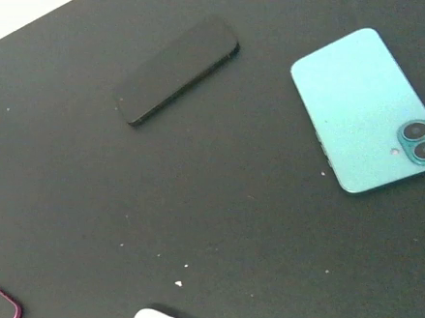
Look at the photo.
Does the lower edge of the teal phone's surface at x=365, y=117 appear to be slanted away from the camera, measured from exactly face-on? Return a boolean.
false
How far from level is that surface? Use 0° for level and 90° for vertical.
0°
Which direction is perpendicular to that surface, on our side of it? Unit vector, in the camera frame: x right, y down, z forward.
x=-0.34, y=-0.47, z=-0.82
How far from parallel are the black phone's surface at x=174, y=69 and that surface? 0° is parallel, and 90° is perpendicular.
0°
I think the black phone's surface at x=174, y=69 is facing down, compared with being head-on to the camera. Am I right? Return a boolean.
false
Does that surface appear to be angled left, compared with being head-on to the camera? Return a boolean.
true
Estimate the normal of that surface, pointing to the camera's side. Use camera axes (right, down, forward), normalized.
x=-0.34, y=-0.47, z=-0.81
